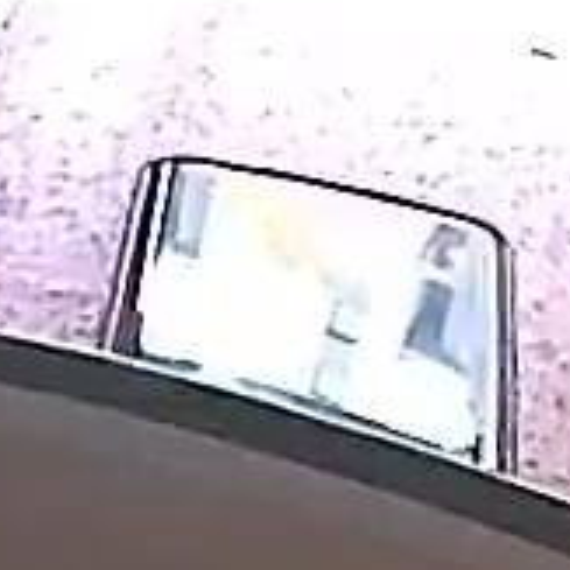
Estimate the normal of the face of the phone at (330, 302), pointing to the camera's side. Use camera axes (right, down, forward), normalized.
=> [0.19, -0.79, -0.58]
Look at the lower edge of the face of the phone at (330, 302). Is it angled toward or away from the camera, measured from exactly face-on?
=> Toward.
